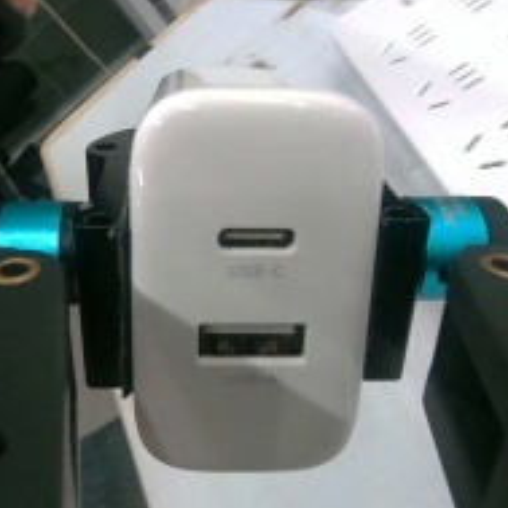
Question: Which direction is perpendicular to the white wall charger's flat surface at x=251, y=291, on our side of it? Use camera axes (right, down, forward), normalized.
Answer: x=0.14, y=0.34, z=-0.93

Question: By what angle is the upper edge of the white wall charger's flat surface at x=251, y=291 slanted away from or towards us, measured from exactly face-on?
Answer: towards by 23 degrees

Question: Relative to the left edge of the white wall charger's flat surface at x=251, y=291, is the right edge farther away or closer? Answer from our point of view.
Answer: farther away

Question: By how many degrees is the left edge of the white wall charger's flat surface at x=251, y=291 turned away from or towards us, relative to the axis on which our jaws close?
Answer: towards by 1 degree

